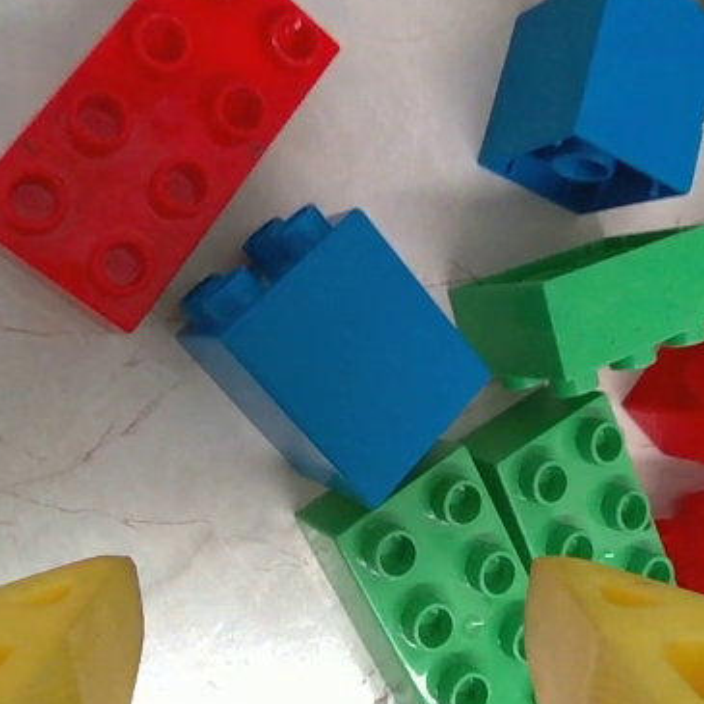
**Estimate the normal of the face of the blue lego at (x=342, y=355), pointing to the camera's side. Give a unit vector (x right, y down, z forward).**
x=0.41, y=0.04, z=-0.91

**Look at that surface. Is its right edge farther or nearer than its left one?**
farther

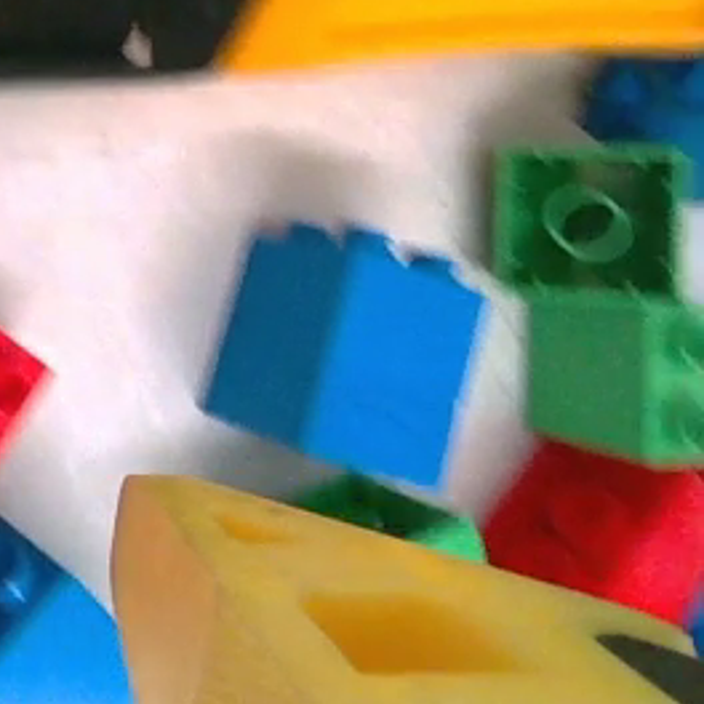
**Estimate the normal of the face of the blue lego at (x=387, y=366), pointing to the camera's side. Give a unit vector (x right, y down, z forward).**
x=0.63, y=0.14, z=-0.76

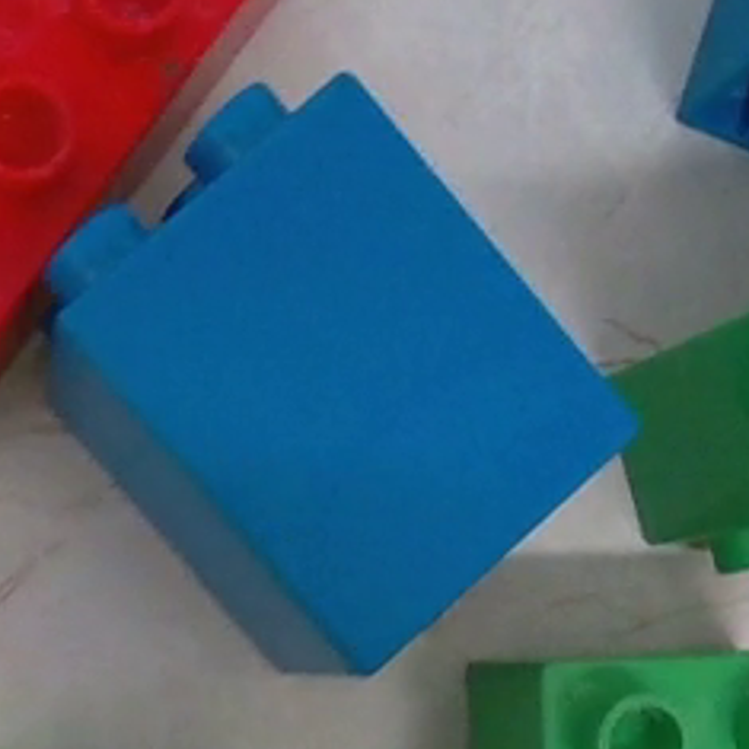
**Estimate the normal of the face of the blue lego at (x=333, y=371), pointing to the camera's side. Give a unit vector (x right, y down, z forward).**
x=0.26, y=-0.21, z=-0.94

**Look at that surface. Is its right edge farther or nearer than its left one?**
farther

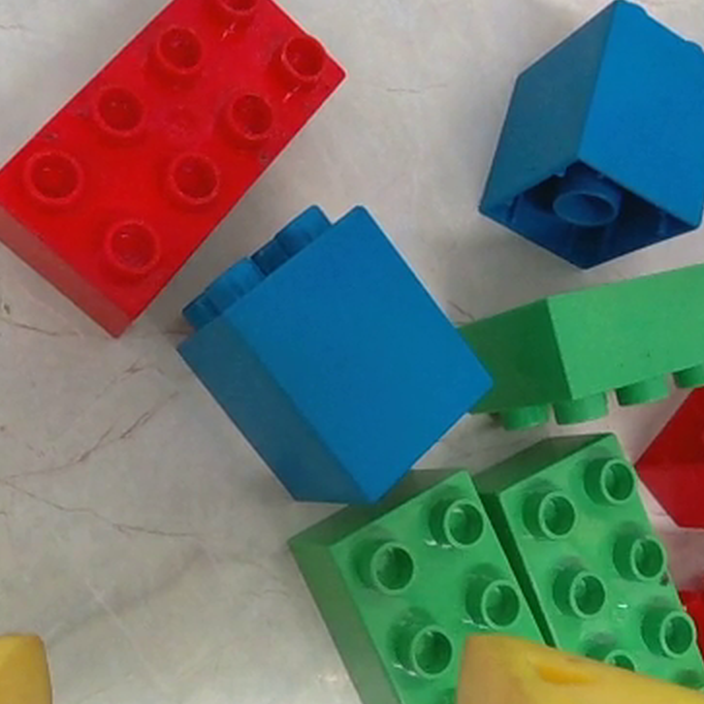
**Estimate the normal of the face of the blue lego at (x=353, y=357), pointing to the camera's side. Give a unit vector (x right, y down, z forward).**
x=0.41, y=-0.16, z=-0.90

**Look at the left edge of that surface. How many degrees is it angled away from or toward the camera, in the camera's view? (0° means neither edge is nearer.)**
25° toward the camera

